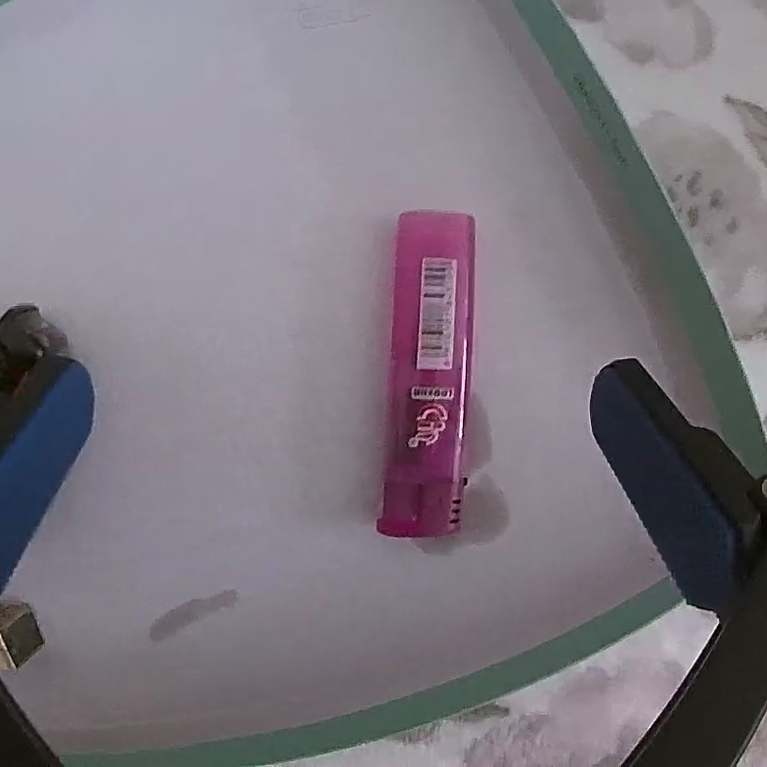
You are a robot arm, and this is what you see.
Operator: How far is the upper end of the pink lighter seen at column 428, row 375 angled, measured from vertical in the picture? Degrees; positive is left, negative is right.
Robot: -3
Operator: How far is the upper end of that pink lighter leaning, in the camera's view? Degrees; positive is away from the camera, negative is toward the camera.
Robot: -2
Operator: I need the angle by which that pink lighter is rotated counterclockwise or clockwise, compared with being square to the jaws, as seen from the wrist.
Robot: clockwise by 4 degrees
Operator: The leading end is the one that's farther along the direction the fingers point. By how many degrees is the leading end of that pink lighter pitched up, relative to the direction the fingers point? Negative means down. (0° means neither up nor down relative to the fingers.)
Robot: 59
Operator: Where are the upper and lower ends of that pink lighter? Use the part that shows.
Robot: column 433, row 211 and column 418, row 537
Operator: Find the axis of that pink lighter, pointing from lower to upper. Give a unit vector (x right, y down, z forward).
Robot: x=0.05, y=-1.00, z=-0.05
